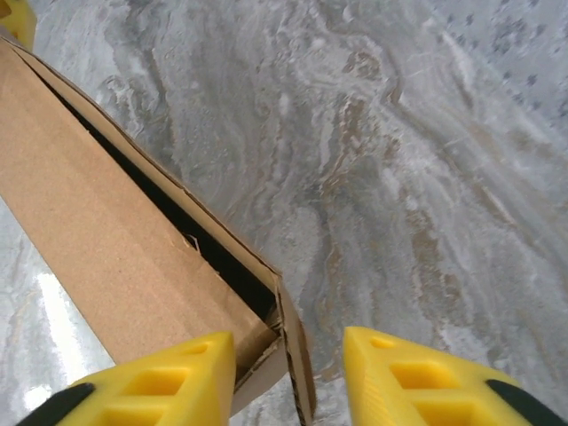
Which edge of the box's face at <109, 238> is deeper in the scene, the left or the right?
left
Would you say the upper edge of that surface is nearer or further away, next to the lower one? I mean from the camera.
further away
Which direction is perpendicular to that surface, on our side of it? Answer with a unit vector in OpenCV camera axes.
(-0.16, -0.31, -0.94)
